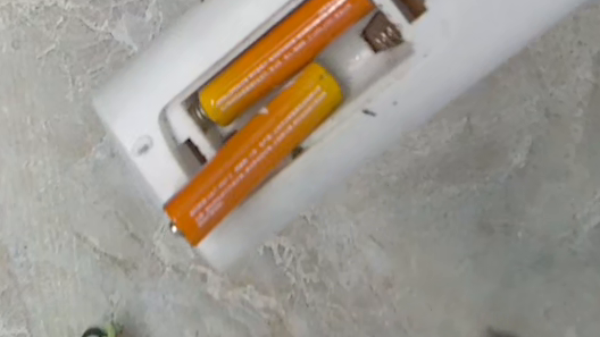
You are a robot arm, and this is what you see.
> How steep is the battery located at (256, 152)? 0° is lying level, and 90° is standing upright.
6 deg
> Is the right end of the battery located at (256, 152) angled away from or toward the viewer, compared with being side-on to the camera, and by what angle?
6 deg toward
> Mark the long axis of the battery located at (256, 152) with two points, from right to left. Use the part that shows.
(333, 77) and (177, 229)
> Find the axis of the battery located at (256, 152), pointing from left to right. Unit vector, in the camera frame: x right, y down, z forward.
[0.74, -0.66, -0.07]
